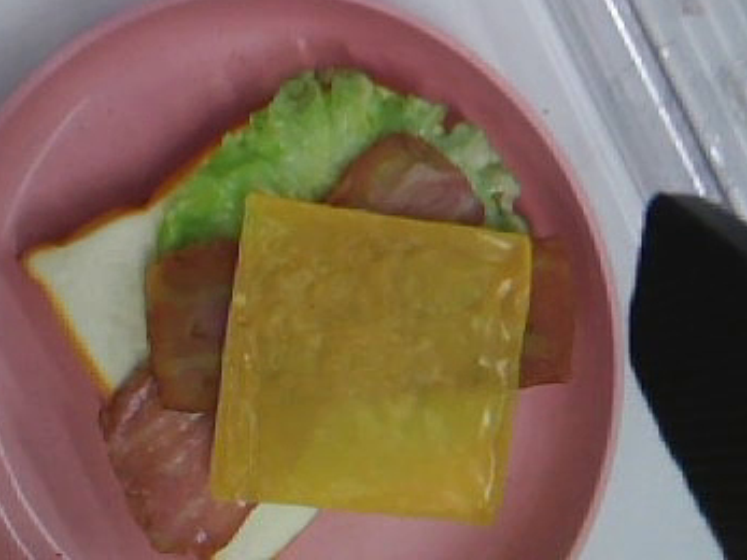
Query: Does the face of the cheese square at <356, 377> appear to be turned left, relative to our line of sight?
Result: no
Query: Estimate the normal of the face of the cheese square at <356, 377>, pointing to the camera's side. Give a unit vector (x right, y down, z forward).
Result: [0.33, 0.07, -0.94]
